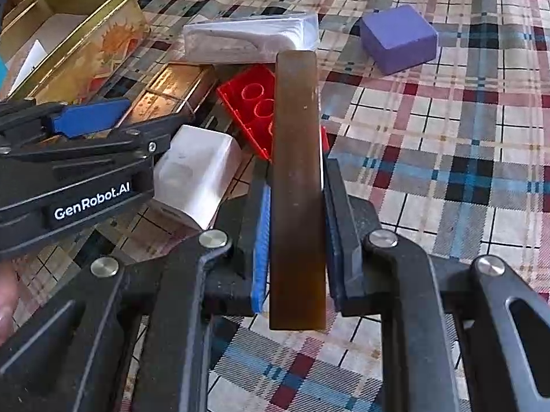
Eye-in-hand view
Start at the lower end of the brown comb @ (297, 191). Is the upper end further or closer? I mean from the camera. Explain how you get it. Ends: upper (295, 51); lower (298, 330)
Axis, lower to upper (right, down, forward): [0.02, -0.97, 0.25]
Result: further
